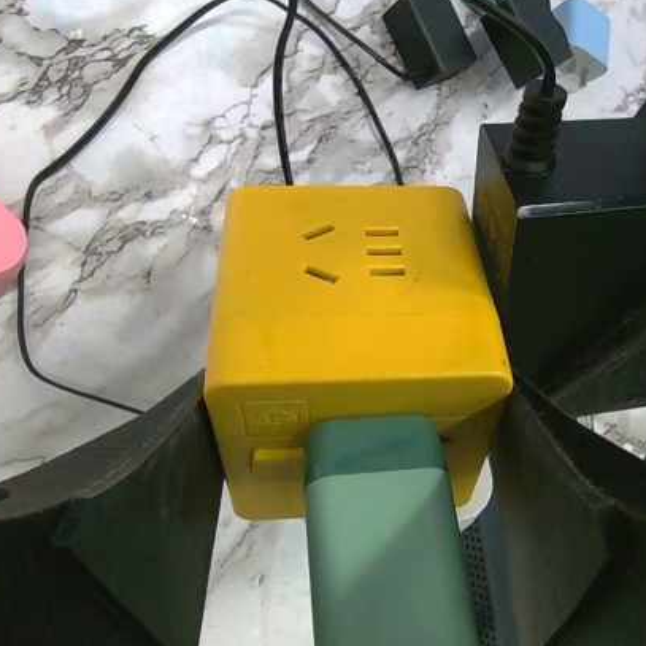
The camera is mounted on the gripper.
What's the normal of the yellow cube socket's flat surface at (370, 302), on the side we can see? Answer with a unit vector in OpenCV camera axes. x=-0.01, y=-0.64, z=-0.77
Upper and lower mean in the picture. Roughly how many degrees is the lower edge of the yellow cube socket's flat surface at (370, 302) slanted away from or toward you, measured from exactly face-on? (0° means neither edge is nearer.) toward me by 41°
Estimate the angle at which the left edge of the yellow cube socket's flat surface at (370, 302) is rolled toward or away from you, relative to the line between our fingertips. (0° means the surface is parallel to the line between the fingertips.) toward me by 4°
